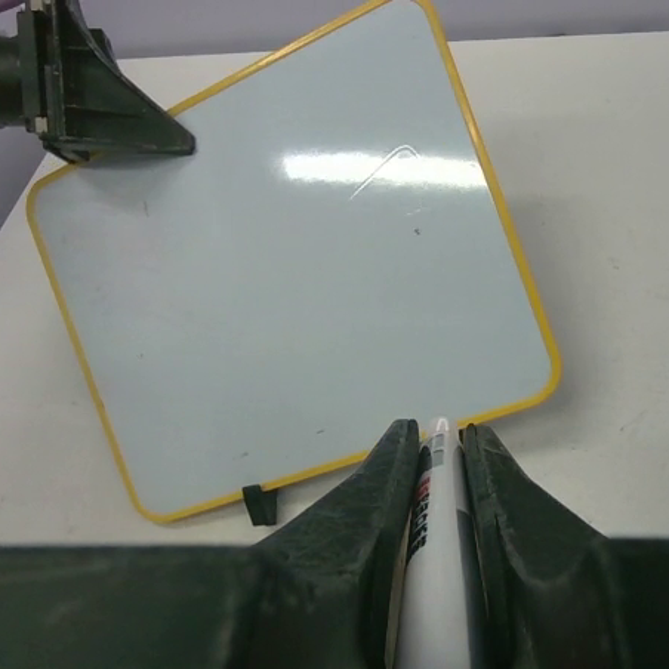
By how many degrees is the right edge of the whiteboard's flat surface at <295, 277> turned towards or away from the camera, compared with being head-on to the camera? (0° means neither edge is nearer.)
21 deg towards the camera.

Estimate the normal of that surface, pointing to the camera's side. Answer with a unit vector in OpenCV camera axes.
(-0.30, 0.04, -0.95)

